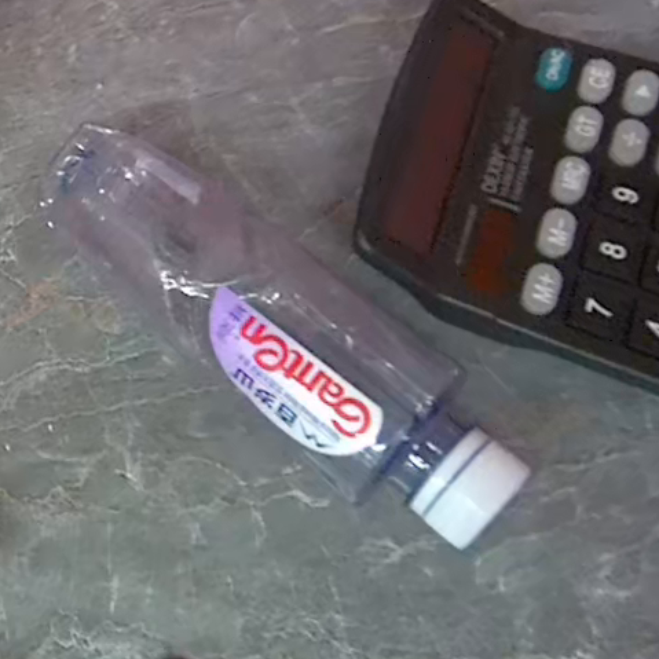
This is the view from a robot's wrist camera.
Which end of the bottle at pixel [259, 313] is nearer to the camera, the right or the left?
The right end.
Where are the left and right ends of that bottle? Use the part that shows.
[65, 146] and [496, 516]
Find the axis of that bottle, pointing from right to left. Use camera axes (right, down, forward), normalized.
[-0.74, -0.62, 0.24]
